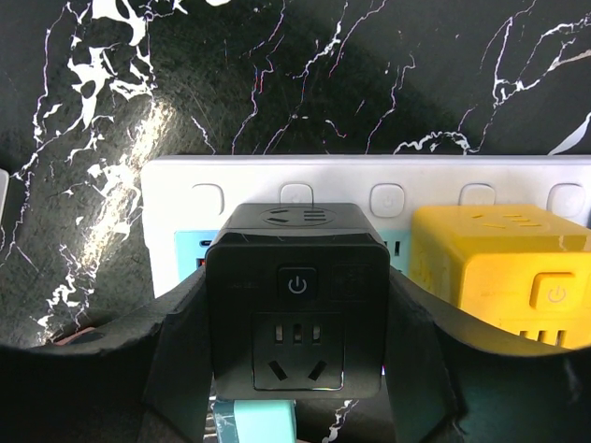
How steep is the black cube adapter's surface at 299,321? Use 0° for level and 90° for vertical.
5 degrees
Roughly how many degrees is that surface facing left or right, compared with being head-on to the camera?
Right by 2 degrees
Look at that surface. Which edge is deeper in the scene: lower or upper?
Lower
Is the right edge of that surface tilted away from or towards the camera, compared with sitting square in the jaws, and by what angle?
Away by 2 degrees
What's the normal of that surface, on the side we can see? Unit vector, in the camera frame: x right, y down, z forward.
x=0.01, y=0.18, z=-0.98
